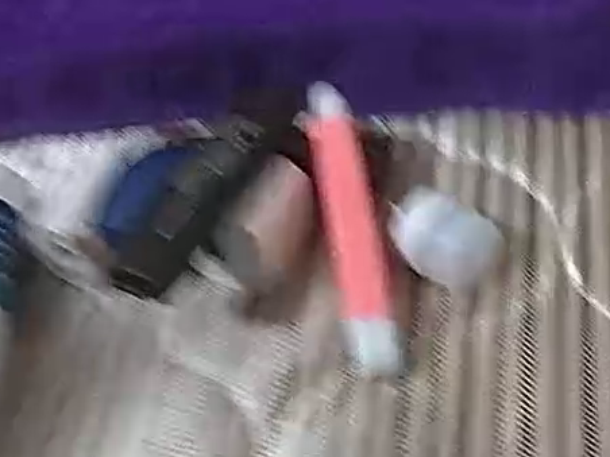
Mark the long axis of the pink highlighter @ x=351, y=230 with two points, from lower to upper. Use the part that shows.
x=383, y=378 and x=321, y=83

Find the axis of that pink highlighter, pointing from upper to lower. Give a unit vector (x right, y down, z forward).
x=0.16, y=0.87, z=-0.47

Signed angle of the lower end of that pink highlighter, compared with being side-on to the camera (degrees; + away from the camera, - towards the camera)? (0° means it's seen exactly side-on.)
-28

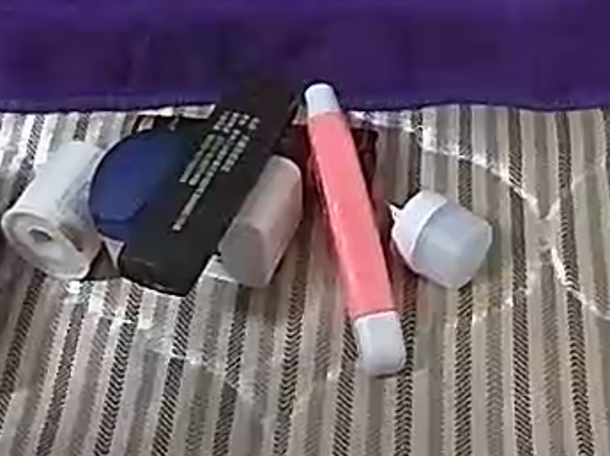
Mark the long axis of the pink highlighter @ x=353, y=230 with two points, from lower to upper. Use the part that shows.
x=390, y=375 and x=316, y=84

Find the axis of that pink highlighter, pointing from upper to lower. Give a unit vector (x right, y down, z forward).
x=0.21, y=0.88, z=-0.42

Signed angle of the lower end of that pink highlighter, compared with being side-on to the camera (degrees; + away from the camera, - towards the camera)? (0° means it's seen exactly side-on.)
-25

